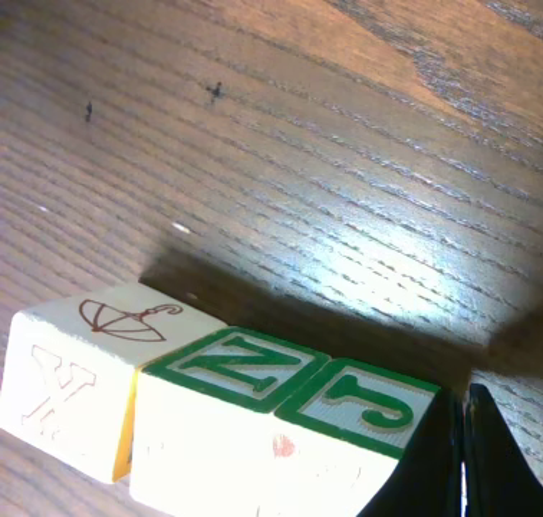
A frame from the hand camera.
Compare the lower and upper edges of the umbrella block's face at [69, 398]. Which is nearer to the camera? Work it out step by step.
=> Normal (right, down, forward): x=-0.54, y=0.10, z=-0.83
Result: upper
